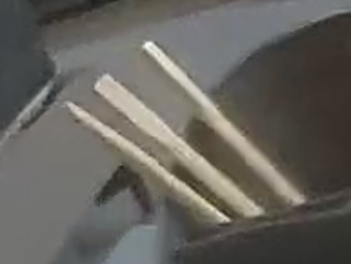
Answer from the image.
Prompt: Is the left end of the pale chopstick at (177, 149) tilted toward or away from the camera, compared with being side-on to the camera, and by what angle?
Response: 0 deg

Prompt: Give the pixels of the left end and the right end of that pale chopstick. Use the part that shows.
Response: (98, 78) and (256, 219)

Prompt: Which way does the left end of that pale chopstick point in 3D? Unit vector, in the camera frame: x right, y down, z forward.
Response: [-0.75, -0.66, 0.01]

